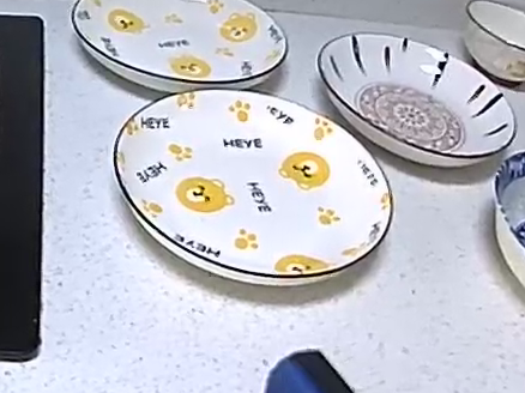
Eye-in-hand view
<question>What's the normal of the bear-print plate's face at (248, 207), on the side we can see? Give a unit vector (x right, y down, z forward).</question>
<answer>(0.25, -0.77, -0.59)</answer>
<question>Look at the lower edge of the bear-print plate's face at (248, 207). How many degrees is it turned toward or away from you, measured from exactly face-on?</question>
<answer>toward by 52 degrees</answer>
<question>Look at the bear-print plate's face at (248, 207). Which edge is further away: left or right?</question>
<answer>right</answer>
